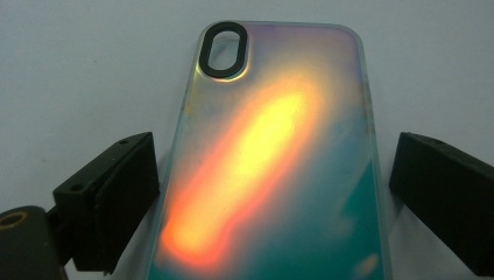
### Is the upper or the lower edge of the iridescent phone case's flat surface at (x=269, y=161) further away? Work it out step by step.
Normal (right, down, forward): x=-0.02, y=-0.40, z=-0.92
Result: The upper edge.

